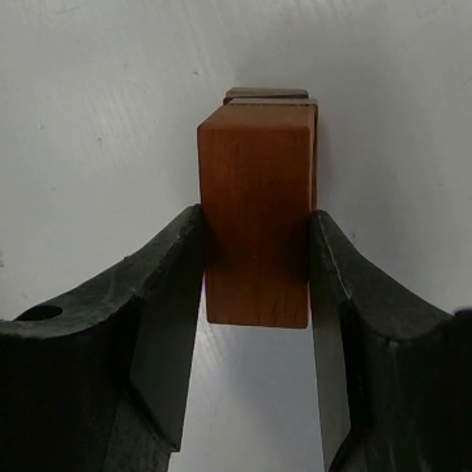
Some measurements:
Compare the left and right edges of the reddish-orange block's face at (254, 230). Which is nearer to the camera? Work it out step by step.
Normal (right, down, forward): x=-0.18, y=0.38, z=-0.91
Result: right

